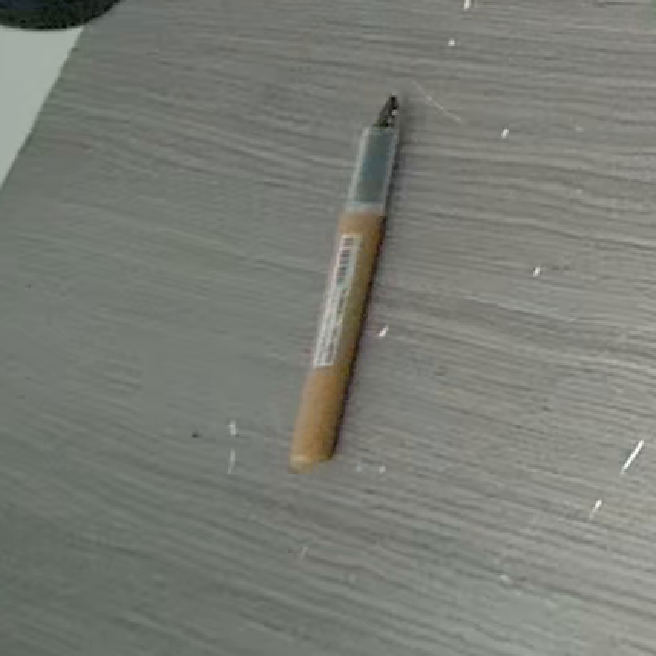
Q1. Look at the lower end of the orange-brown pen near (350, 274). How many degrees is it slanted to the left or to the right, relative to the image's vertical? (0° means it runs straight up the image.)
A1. Left by 12°.

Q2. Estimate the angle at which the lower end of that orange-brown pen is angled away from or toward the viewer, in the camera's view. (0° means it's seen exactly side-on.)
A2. Toward by 12°.

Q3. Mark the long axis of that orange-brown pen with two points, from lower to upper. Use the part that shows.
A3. (308, 469) and (389, 95)

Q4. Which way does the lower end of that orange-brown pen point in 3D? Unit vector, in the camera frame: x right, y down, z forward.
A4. [-0.08, 0.98, -0.17]

